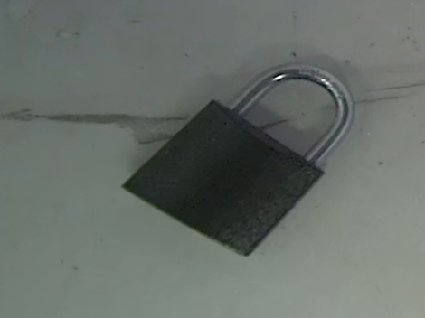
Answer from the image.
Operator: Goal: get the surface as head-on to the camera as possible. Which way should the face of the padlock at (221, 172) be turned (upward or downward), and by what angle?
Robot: Turn it 3° downward
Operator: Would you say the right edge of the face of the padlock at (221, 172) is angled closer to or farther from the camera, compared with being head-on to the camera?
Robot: Closer to the camera
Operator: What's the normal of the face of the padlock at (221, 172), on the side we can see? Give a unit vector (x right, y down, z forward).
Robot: (-0.16, -0.07, -0.98)
